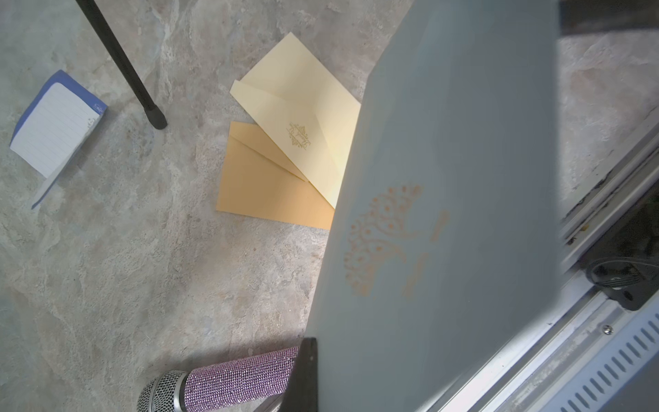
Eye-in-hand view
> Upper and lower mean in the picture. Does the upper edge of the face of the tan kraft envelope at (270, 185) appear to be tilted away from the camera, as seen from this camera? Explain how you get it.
Normal (right, down, forward): x=0.01, y=-0.09, z=-1.00
Result: yes
